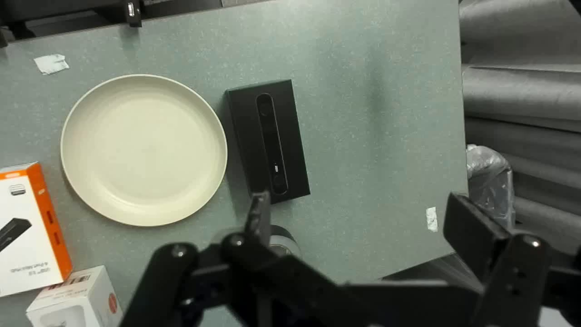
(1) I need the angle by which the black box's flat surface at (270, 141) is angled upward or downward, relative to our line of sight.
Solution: downward by 8 degrees
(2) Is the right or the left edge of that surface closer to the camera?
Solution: the left edge
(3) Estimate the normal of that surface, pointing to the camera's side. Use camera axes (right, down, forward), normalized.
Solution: (0.23, 0.21, -0.95)
